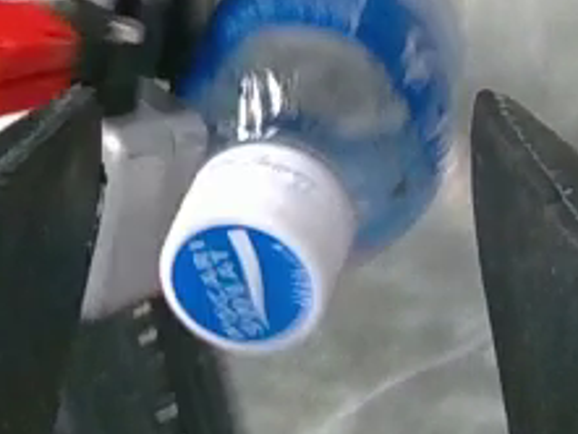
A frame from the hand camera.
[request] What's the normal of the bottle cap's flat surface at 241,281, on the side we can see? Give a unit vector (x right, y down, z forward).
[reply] [-0.23, 0.47, -0.85]
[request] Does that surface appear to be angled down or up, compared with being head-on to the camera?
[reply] Down.
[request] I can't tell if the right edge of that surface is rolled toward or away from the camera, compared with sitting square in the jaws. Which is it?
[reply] Toward.
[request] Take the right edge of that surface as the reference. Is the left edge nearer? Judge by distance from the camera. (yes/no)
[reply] No.
